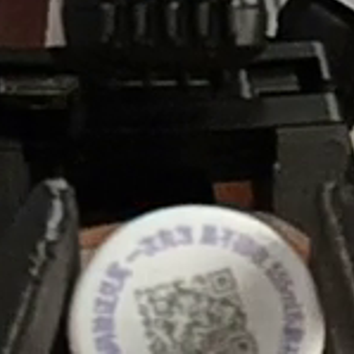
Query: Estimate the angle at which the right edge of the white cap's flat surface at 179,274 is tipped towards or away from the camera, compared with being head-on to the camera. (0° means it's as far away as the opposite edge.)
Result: away by 8°
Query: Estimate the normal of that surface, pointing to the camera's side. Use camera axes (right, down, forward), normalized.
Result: x=0.14, y=-0.17, z=-0.98
